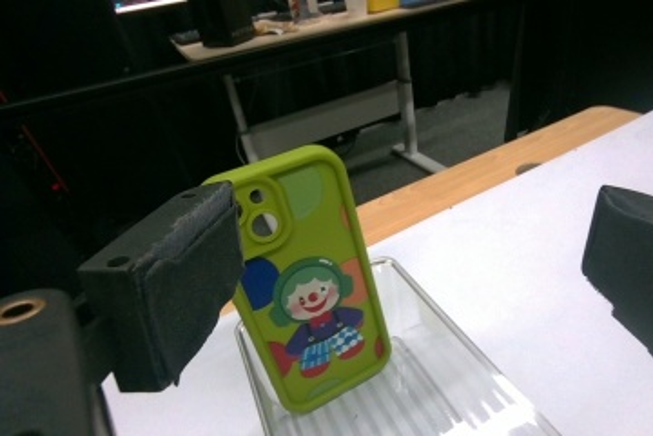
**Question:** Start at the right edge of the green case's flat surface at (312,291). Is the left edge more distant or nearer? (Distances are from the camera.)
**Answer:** nearer

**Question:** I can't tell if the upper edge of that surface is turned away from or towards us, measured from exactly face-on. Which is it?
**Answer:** towards us

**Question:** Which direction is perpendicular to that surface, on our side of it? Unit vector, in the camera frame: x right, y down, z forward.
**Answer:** [0.32, 0.30, -0.90]

